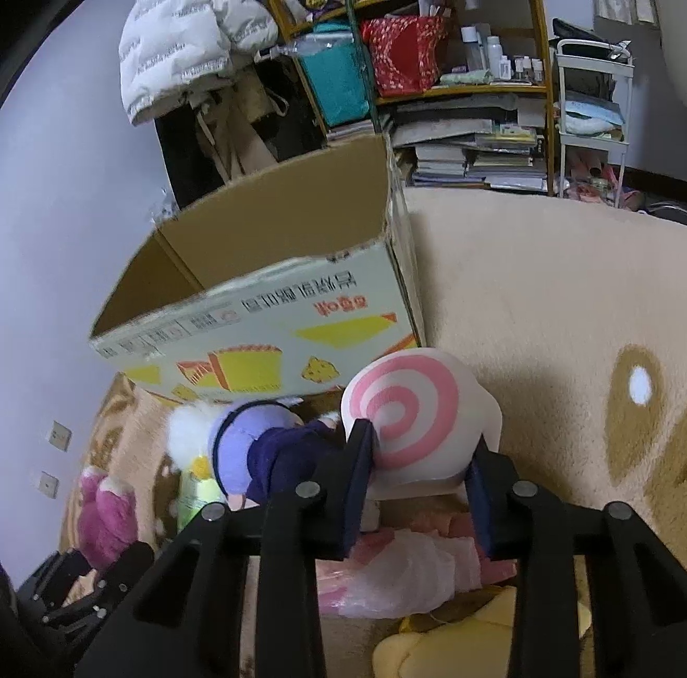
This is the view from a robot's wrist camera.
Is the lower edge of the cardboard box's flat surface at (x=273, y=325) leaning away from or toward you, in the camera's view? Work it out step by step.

Normal (right, down, forward): x=-0.03, y=0.82, z=-0.57
Result: Away

